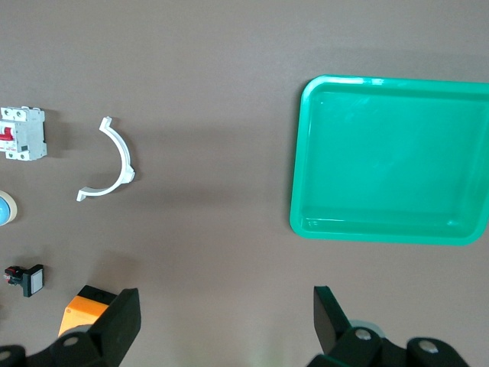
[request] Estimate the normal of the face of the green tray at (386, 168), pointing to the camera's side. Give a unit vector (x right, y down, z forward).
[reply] (-0.02, 0.28, -0.96)
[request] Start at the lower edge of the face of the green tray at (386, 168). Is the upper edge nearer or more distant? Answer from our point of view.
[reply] nearer
